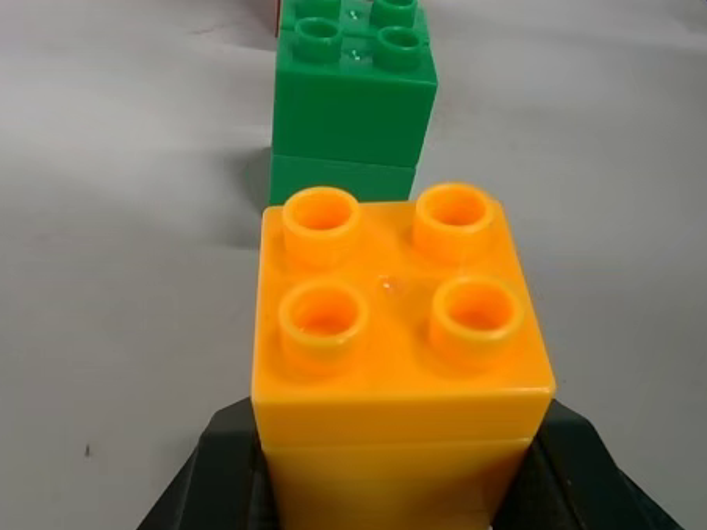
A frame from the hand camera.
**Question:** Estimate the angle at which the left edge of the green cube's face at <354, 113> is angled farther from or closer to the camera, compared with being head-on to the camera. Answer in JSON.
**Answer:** {"direction": "closer", "degrees": 3}

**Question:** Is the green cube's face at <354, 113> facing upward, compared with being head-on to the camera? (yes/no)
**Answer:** no

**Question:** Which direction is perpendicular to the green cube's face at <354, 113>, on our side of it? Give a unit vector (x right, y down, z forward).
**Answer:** [0.05, 0.65, -0.76]

